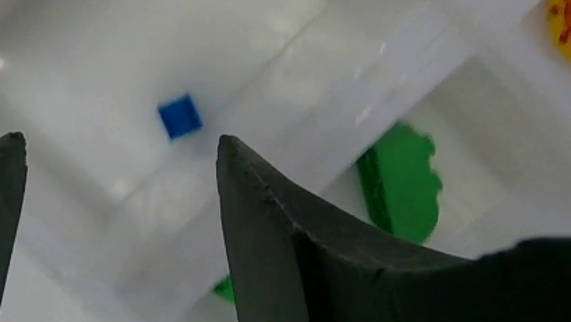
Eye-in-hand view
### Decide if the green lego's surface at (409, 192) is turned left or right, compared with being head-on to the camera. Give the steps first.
Normal (right, down, forward): (0.20, 0.29, -0.94)
Result: Right.

